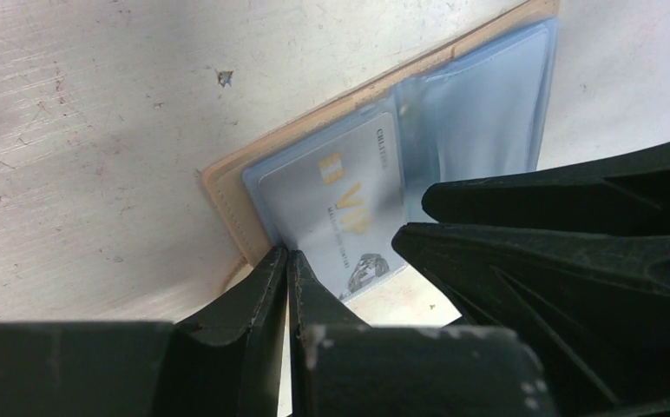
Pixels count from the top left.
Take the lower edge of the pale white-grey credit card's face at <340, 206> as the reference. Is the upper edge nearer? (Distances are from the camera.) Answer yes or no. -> Yes.
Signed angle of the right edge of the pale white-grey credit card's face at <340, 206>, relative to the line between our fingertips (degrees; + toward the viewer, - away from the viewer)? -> -25
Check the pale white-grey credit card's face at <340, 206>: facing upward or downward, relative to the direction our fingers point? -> Up.
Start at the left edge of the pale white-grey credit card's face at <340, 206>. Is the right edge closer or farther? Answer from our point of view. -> Farther.
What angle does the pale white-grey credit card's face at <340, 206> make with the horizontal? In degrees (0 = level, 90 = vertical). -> 4°.
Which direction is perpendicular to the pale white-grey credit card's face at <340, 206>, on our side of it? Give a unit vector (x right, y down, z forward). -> [0.49, 0.49, -0.73]
